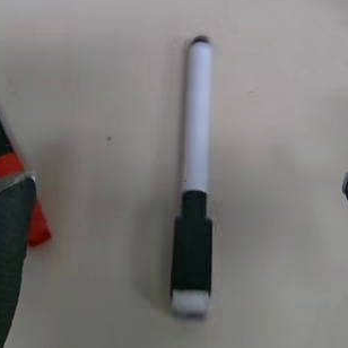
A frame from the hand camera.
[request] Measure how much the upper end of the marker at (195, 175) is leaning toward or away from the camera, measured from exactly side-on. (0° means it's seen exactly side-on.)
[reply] Away by 32 degrees.
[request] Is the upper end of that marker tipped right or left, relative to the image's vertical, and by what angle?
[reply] Right by 2 degrees.
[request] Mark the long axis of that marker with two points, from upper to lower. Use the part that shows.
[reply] (201, 36) and (190, 318)
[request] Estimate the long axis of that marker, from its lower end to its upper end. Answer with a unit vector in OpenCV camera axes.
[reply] (0.06, -0.87, 0.48)
